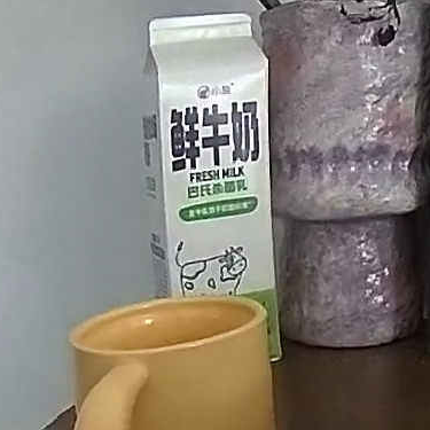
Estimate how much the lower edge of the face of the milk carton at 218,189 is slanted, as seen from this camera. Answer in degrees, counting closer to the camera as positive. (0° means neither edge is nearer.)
-3
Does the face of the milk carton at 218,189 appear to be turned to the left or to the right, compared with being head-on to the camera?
to the right
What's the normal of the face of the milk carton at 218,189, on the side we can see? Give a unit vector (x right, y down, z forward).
(0.24, 0.08, -0.97)
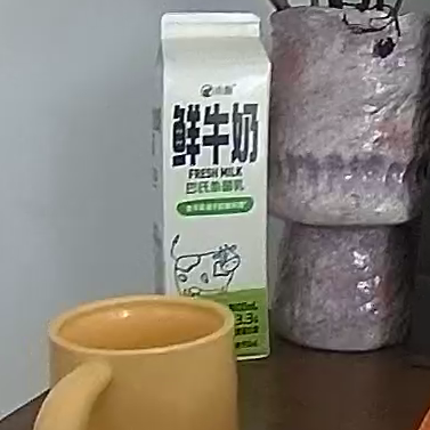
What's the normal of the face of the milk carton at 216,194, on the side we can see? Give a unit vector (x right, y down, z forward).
(0.18, 0.14, -0.97)
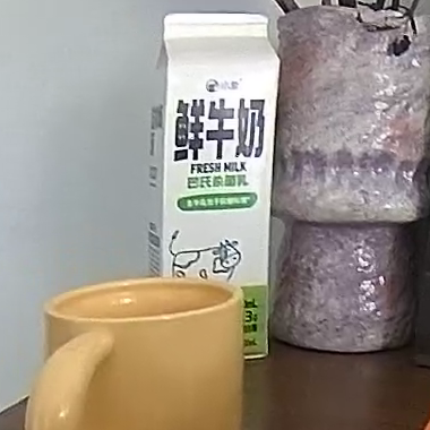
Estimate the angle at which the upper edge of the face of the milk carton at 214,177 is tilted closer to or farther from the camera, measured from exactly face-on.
2° closer to the camera
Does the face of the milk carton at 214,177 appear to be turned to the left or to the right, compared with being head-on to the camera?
to the right
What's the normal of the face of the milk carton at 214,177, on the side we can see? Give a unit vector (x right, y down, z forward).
(0.21, 0.08, -0.98)
